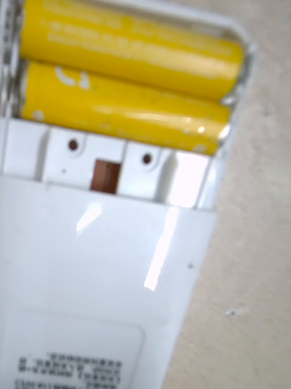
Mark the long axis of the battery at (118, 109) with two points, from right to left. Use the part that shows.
(226, 133) and (20, 87)

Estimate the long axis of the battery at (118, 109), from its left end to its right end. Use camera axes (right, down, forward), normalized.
(0.90, 0.21, 0.37)

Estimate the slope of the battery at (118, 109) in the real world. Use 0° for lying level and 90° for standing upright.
1°

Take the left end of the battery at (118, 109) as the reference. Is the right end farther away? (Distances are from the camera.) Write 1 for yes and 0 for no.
1

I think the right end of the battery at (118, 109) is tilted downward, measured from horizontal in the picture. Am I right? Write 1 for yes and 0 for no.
1

